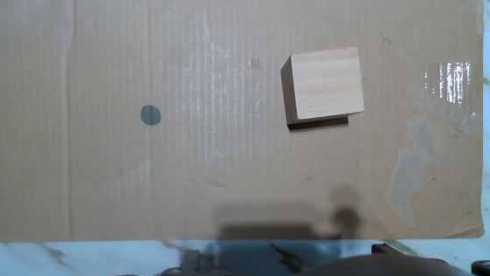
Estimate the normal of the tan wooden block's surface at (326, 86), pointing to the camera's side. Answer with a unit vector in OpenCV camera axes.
x=0.06, y=-0.02, z=-1.00

